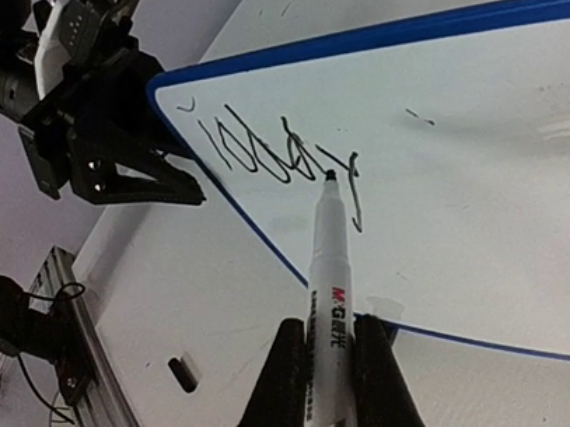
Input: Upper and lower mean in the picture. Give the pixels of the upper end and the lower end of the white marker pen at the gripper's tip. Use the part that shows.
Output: column 332, row 171 and column 328, row 426
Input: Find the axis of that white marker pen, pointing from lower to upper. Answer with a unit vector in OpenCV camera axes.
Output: (0.09, -0.63, 0.77)
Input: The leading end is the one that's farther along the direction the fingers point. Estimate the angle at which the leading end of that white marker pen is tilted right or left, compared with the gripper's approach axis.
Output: right by 1°
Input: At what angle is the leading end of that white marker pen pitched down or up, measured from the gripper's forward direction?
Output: down by 1°
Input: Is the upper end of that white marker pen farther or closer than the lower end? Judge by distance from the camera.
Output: farther
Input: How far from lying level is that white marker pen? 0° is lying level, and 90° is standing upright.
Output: 18°
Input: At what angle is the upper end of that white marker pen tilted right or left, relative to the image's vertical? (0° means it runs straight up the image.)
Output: right by 1°
